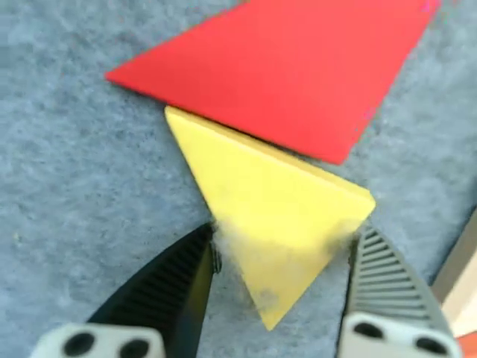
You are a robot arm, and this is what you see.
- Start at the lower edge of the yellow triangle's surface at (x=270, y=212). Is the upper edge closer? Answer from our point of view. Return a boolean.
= true
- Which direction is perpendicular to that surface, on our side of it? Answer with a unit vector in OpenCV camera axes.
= (-0.08, 0.52, -0.85)
